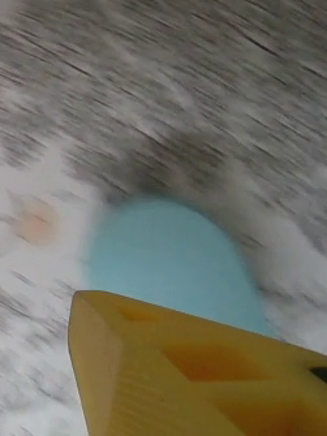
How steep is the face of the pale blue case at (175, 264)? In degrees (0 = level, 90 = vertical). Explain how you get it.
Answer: Normal (right, down, forward): [0.05, 0.13, -0.99]
Up: [0.05, 0.19, -0.98]
Result: 3 deg
